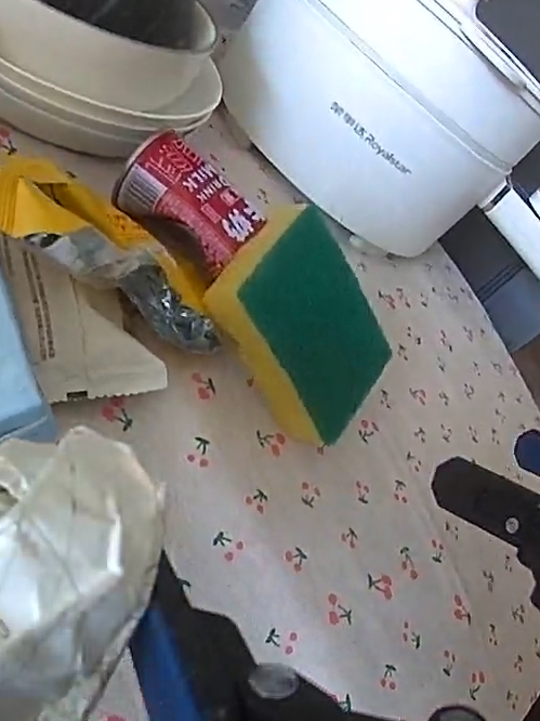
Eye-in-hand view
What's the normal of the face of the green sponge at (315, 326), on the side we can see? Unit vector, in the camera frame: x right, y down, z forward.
x=0.63, y=0.04, z=-0.77
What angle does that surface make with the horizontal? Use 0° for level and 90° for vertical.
33°
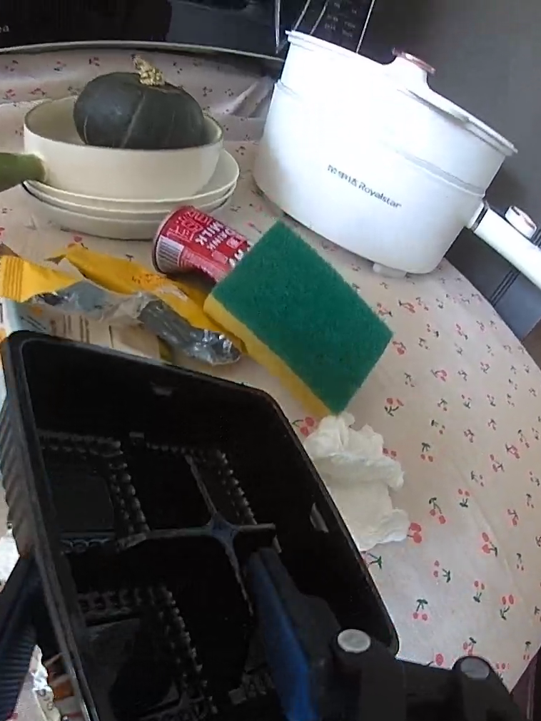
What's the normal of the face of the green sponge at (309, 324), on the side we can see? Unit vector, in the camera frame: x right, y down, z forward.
x=0.40, y=-0.11, z=-0.91
